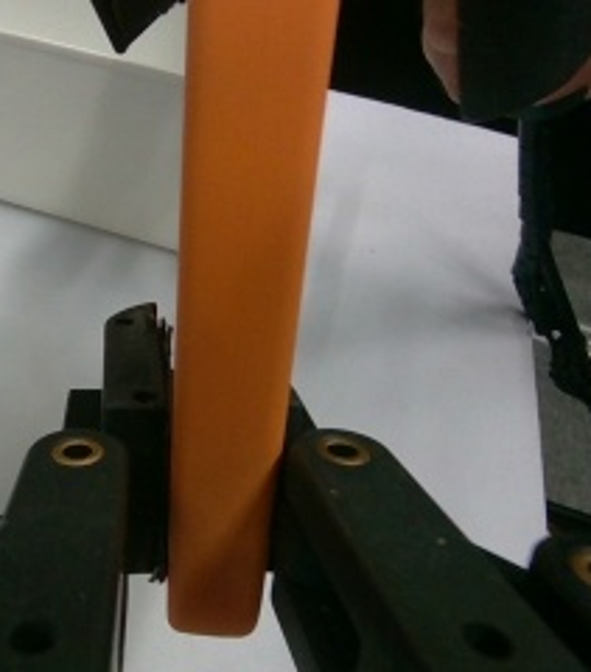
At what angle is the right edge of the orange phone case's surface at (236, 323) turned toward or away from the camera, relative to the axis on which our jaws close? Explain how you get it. Normal (right, down, forward): [0.19, 0.36, -0.91]
Line between the fingertips: [0.96, 0.00, 0.28]
Result: Toward the camera by 4°
